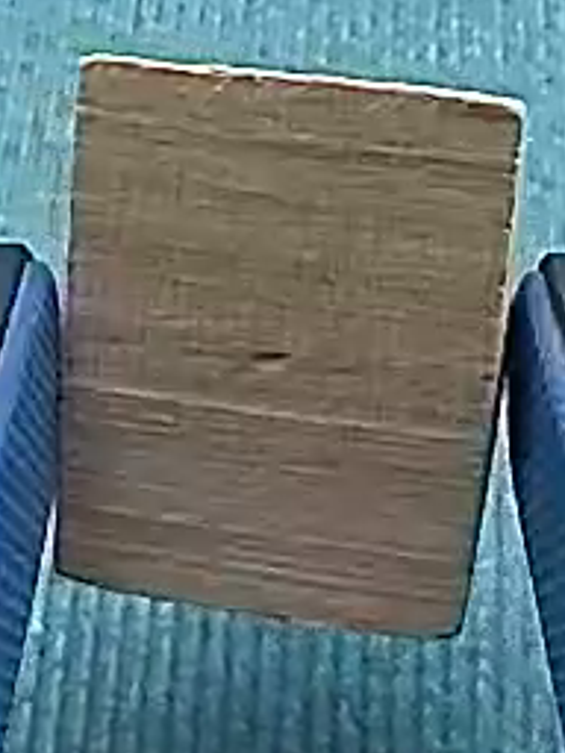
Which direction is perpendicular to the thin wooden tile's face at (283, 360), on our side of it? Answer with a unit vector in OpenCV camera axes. x=-0.21, y=0.35, z=-0.91
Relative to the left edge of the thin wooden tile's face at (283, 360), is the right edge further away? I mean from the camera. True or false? false
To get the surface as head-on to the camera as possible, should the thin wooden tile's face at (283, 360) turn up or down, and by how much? turn it 20 degrees up
